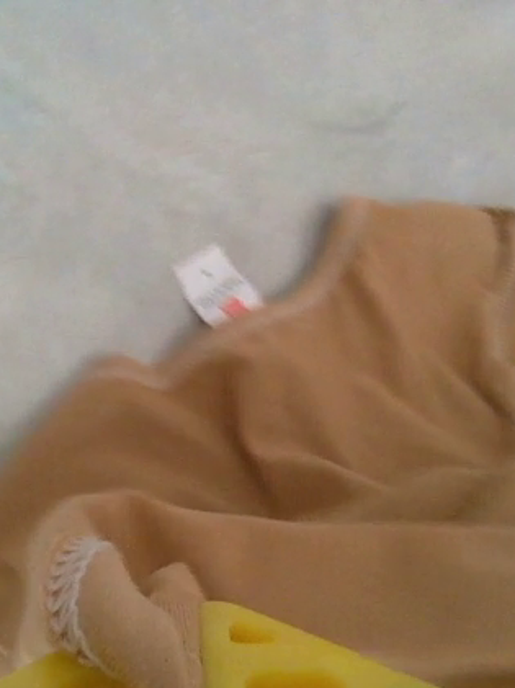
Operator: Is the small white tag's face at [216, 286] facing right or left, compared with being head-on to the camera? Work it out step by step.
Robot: Normal (right, down, forward): x=0.59, y=-0.01, z=-0.81
Result: Right
